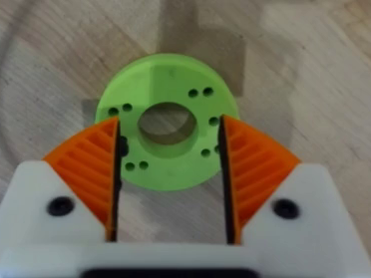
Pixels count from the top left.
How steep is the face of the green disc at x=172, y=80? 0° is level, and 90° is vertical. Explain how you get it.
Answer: Normal (right, down, forward): [0.05, 0.45, -0.89]
Up: [0.06, 0.43, -0.90]
Result: 1°
